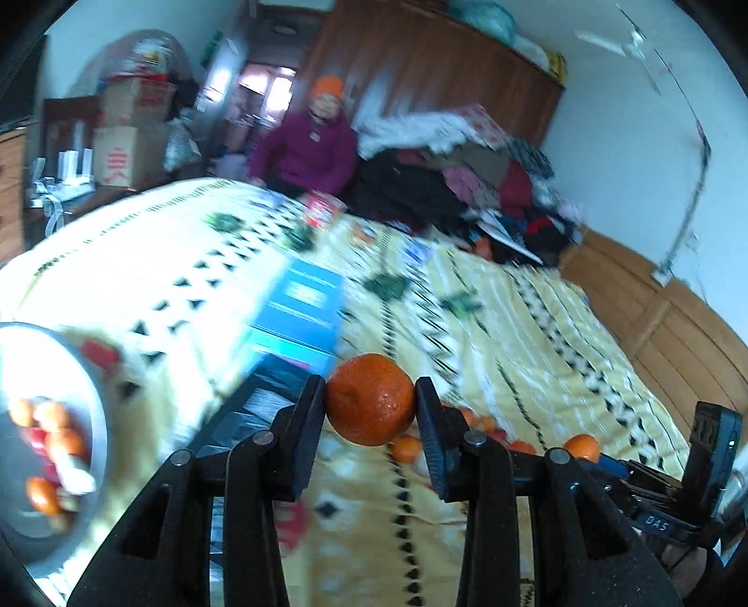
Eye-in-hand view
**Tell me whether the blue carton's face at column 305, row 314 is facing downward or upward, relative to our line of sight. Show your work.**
Normal (right, down, forward): (0.40, -0.80, -0.44)
Result: Upward.

